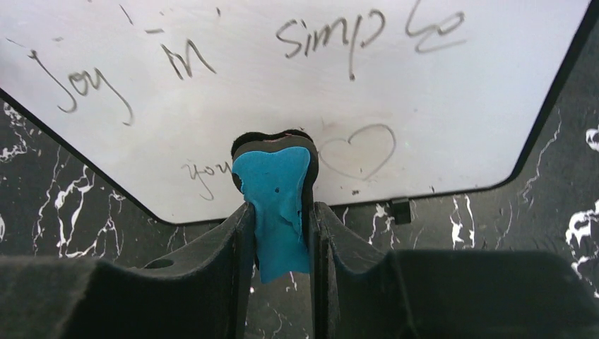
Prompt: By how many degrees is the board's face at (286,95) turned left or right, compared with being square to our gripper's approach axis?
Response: 2° left

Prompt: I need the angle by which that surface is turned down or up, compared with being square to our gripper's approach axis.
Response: 2° down

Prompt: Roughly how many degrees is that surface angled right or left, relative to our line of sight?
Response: 3° left

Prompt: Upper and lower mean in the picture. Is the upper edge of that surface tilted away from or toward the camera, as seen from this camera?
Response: Toward the camera

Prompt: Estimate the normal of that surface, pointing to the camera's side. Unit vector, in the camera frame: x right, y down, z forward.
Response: (-0.01, 0.78, -0.63)

